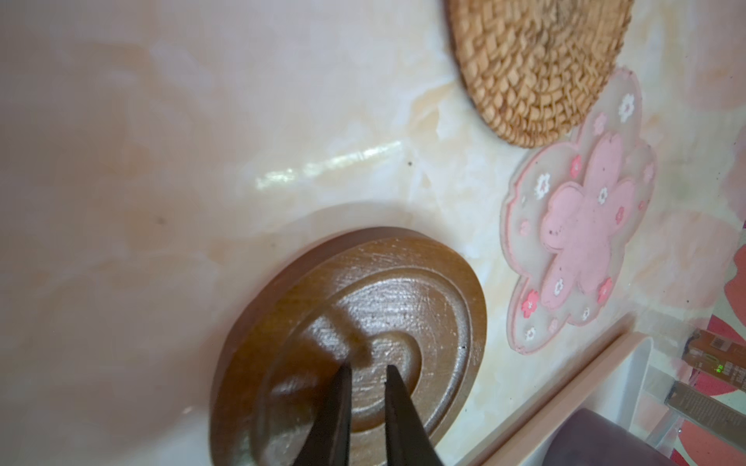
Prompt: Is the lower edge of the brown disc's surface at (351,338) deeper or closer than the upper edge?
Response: Deeper.

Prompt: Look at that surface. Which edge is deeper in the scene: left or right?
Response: Right.

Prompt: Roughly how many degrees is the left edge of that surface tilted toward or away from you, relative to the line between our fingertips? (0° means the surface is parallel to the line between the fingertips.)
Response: 26° toward.

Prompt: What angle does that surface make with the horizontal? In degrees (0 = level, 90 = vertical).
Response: 1°.

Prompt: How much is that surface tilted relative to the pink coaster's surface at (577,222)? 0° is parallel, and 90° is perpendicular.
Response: 1°.

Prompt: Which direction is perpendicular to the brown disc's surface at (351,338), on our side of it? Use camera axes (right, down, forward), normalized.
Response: (0.45, 0.28, -0.85)

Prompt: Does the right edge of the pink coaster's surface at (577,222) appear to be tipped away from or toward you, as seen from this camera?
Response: Away.

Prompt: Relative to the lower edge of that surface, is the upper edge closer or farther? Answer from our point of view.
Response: Closer.

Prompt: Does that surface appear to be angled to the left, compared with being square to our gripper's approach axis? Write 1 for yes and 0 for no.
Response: 0

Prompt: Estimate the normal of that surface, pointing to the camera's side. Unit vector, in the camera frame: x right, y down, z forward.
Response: (0.46, 0.27, -0.84)

